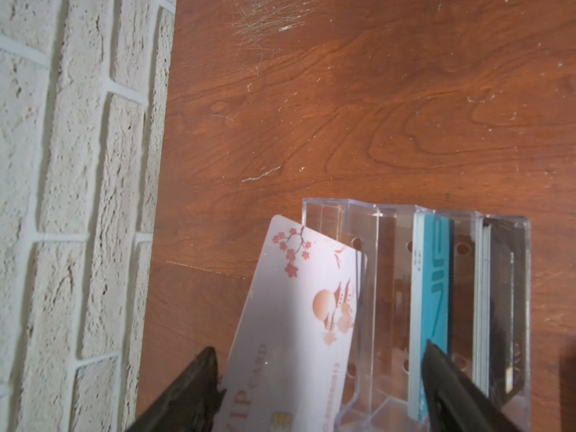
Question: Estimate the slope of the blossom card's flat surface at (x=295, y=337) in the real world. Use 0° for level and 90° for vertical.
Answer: 62 deg.

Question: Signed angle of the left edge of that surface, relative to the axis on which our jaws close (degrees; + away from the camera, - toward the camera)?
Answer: -33

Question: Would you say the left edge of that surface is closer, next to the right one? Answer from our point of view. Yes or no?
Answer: Yes.

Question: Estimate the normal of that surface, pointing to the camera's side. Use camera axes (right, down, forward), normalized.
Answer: x=0.44, y=-0.12, z=-0.89

